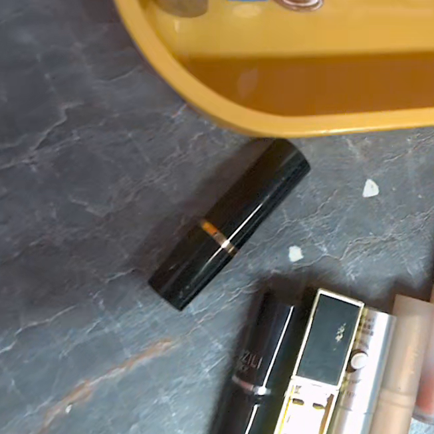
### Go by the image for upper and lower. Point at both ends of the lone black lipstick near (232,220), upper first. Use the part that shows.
(297,147) and (163,299)

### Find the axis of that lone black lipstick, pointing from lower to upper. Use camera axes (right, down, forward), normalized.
[0.67, -0.73, 0.11]

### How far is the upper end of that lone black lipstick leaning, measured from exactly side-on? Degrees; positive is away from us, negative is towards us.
7

